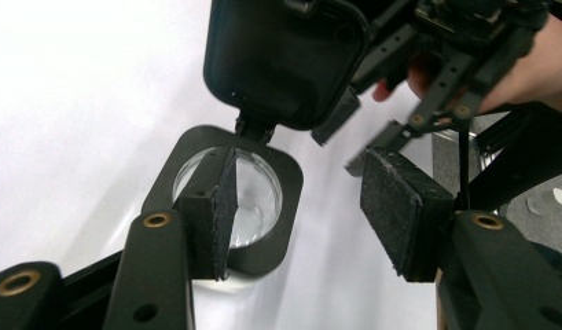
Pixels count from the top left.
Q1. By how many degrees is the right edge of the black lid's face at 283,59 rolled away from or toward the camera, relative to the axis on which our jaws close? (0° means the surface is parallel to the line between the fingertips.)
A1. toward by 13°

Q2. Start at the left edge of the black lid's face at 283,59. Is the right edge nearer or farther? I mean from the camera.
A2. nearer

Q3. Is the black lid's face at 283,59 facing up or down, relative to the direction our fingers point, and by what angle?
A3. down by 26°

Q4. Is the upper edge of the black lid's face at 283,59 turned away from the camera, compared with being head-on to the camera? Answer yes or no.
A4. no

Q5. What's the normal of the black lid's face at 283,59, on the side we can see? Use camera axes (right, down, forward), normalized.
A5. [-0.20, 0.68, -0.71]

